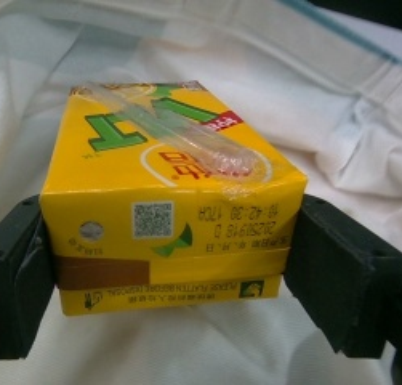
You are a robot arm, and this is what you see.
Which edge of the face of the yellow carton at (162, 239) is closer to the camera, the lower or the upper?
The upper edge.
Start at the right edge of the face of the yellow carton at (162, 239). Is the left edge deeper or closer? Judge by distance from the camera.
Closer.
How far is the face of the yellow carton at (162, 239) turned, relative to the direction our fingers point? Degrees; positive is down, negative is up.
5
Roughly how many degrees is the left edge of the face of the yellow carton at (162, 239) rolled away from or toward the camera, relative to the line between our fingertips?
3° toward the camera.
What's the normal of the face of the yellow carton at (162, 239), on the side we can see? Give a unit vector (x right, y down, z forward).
[0.22, 0.41, -0.89]
